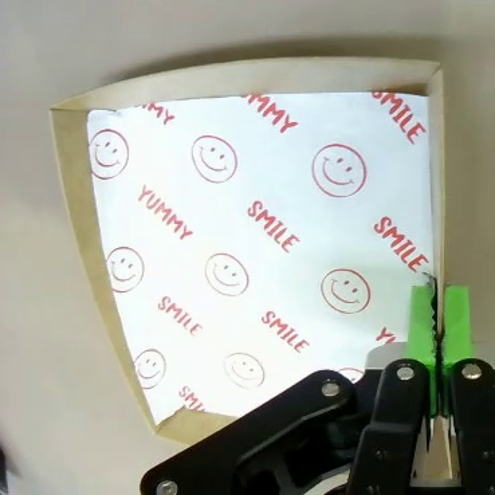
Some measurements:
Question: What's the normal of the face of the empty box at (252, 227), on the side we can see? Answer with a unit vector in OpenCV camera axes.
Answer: x=-0.42, y=0.41, z=-0.81

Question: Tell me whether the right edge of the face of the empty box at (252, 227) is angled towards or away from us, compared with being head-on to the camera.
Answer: towards us

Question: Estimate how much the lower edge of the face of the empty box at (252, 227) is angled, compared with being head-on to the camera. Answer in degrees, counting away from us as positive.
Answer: 25

